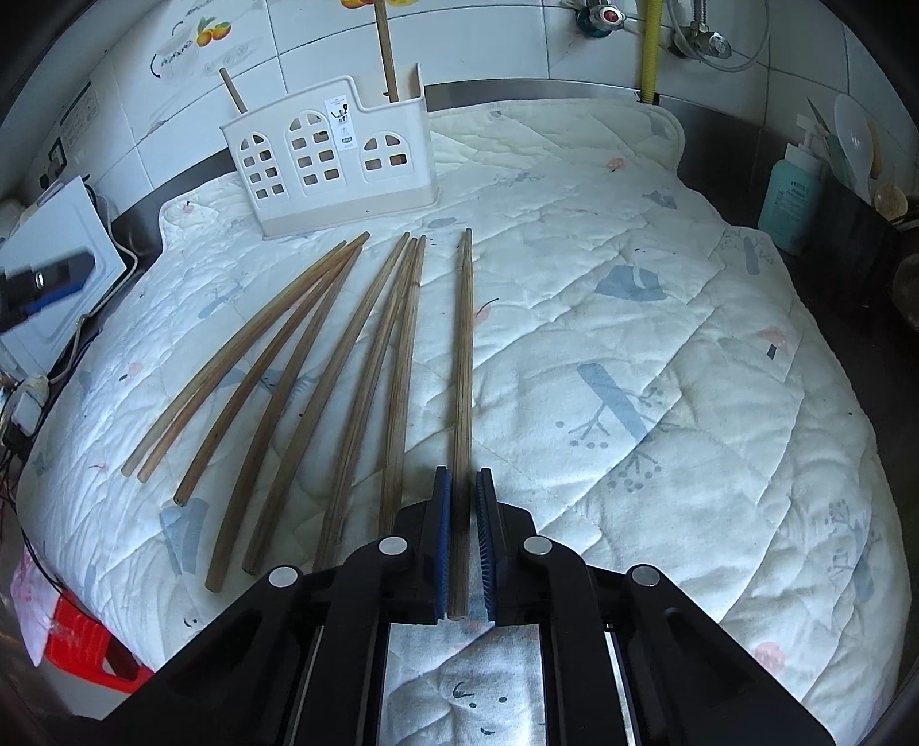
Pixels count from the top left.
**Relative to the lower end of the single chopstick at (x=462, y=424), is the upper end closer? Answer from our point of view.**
Nope

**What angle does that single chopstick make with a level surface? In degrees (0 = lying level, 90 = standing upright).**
0°

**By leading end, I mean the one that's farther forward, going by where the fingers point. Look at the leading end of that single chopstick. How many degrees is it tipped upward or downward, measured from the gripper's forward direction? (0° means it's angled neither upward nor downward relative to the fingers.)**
37° upward

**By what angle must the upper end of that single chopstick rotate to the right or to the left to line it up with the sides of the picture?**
Turn it 1° to the left

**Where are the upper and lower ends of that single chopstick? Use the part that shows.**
(x=465, y=228) and (x=459, y=618)

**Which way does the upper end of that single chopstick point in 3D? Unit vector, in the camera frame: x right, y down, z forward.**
(0.02, -0.76, 0.65)

